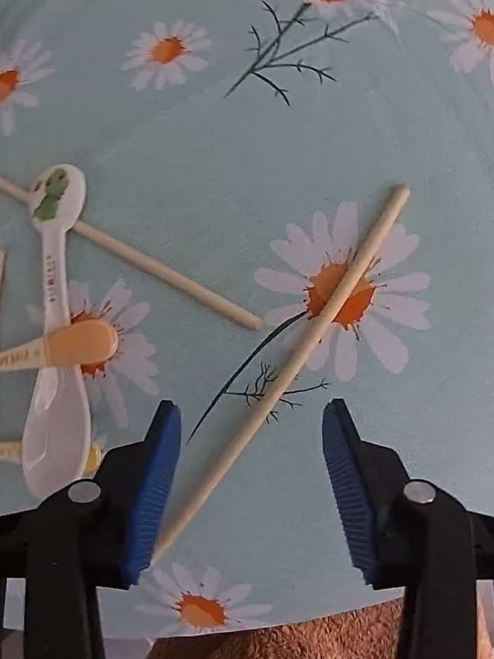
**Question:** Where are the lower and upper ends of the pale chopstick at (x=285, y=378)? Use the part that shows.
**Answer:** (x=151, y=559) and (x=407, y=187)

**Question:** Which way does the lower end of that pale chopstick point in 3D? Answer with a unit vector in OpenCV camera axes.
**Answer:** [-0.53, 0.82, 0.20]

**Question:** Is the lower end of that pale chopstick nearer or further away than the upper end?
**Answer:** Further away.

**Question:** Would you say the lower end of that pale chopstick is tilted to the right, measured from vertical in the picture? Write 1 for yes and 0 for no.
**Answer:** 0

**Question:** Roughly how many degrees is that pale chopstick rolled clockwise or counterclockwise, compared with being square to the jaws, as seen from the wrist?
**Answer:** CW by 32°.

